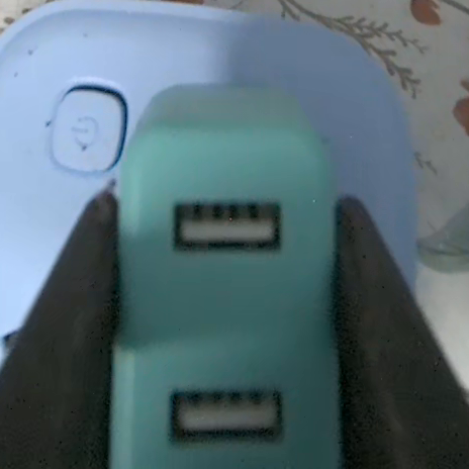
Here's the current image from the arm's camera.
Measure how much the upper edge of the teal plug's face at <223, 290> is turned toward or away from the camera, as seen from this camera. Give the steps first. Normal (right, down, forward): [0.02, 0.30, -0.95]
Result: Toward by 21 deg.
